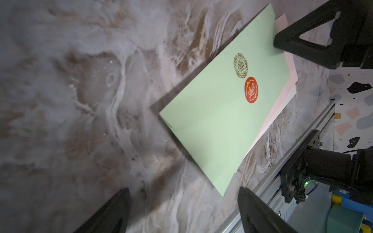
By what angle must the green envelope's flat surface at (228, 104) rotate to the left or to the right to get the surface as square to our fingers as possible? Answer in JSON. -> {"turn": "left", "degrees": 34}
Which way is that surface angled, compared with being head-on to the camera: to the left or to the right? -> Right
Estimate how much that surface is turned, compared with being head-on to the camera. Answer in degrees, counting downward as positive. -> 0
